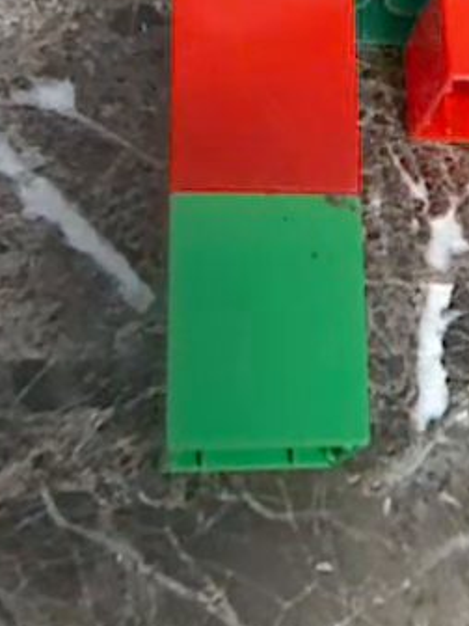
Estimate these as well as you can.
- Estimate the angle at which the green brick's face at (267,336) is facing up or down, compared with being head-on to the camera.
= Up by 11°.
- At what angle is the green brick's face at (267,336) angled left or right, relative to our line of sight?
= Right by 7°.
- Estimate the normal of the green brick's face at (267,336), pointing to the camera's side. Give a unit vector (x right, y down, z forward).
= x=0.09, y=-0.21, z=-0.97
